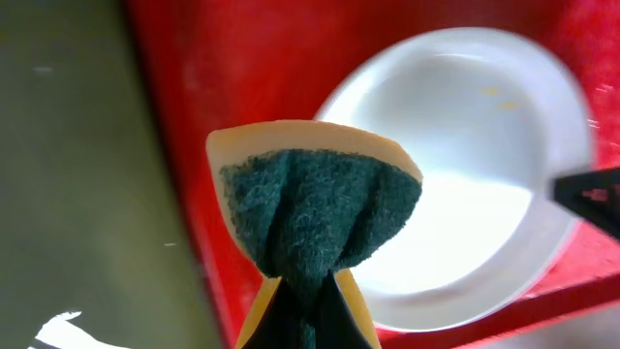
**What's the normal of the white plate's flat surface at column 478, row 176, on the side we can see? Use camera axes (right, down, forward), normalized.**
[0.16, 0.27, -0.95]

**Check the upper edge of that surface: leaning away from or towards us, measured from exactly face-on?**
Towards us.

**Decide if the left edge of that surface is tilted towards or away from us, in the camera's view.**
Towards us.

